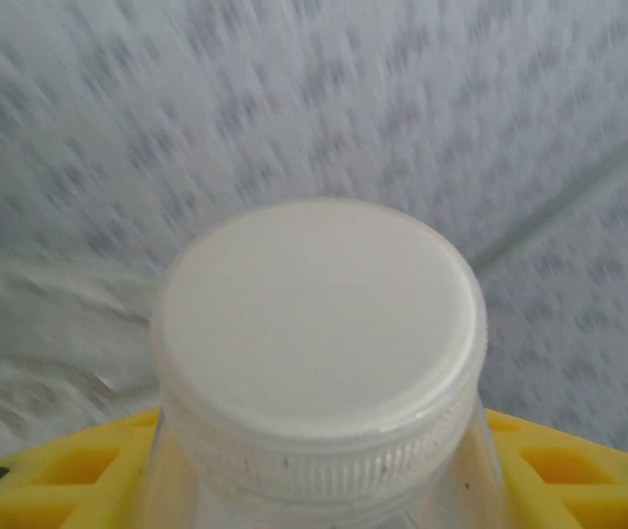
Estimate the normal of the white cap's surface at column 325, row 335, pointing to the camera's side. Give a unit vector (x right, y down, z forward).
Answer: x=0.04, y=-0.68, z=-0.73
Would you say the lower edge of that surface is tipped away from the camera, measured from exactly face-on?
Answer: no
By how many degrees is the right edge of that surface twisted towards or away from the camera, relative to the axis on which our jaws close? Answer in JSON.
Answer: {"direction": "away", "degrees": 3}
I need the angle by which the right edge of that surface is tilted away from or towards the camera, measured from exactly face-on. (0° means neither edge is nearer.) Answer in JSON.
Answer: {"direction": "away", "degrees": 4}
